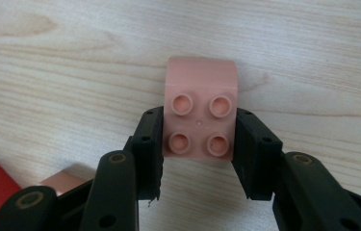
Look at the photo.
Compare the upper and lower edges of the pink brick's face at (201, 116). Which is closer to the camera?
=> Upper.
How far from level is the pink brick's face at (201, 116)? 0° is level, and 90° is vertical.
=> 9°.
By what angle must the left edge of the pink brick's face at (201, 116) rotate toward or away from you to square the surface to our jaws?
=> Turn it toward me by 2°.
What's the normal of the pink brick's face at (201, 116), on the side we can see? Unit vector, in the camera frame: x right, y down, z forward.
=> (-0.01, 0.20, -0.98)
